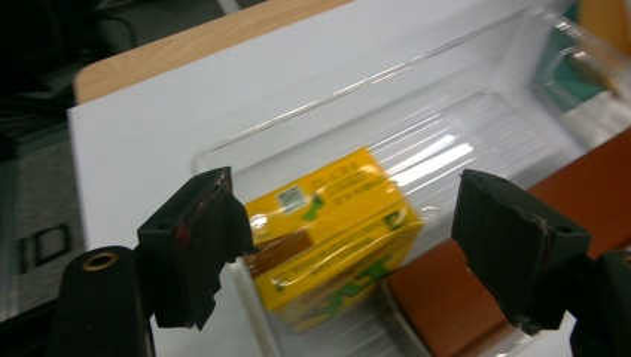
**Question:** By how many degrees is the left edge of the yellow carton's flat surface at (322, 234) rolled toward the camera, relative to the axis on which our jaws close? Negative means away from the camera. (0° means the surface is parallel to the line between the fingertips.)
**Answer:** -3

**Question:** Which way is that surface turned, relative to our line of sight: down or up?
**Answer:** Up

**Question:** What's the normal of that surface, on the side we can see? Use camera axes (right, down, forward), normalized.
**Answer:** [-0.05, -0.48, -0.88]

